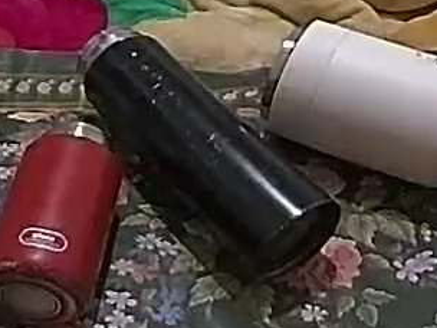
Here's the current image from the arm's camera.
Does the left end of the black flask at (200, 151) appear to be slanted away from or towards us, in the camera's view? Away
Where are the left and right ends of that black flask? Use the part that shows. (87, 43) and (316, 252)
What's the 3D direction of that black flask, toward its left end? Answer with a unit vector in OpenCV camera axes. x=-0.61, y=-0.59, z=0.53
